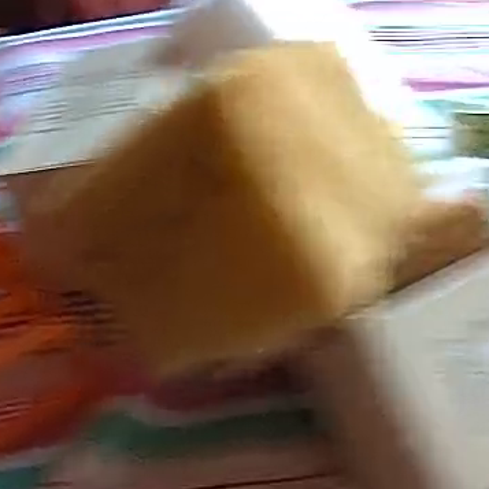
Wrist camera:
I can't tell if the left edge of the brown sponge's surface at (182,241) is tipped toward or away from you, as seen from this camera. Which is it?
away
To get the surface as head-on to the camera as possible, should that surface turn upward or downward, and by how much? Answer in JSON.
{"turn": "up", "degrees": 21}
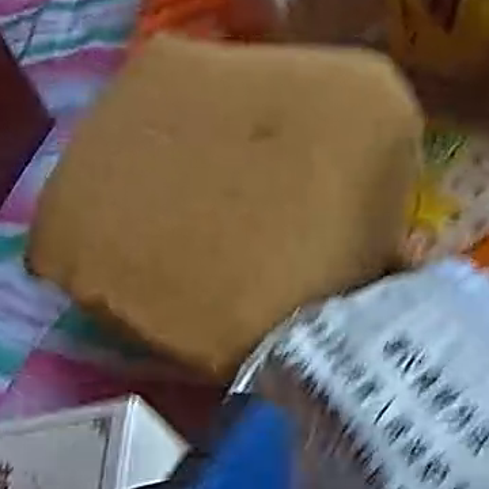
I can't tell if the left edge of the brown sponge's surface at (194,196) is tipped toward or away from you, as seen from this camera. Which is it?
away
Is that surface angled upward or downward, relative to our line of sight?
up
